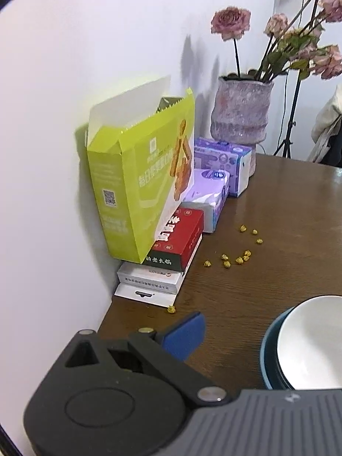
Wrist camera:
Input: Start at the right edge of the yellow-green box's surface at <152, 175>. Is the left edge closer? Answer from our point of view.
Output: yes
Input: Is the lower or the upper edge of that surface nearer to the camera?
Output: upper
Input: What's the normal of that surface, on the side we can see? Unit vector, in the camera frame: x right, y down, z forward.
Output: (0.91, 0.19, -0.37)
